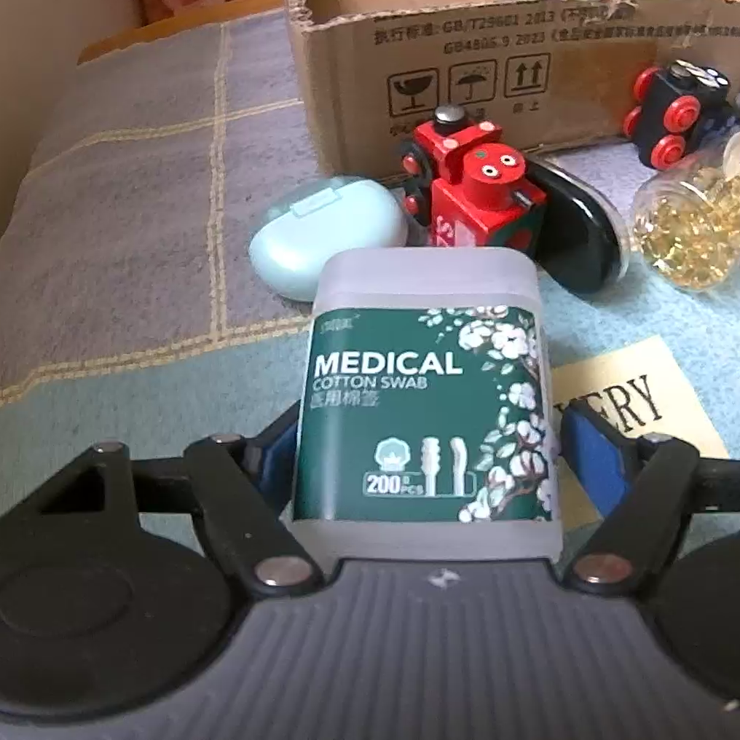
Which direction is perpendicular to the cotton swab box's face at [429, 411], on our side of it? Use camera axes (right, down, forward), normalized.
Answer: (-0.11, -0.46, -0.88)
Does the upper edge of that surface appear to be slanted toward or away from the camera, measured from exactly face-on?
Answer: away from the camera
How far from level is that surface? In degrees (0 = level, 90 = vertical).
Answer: 3 deg
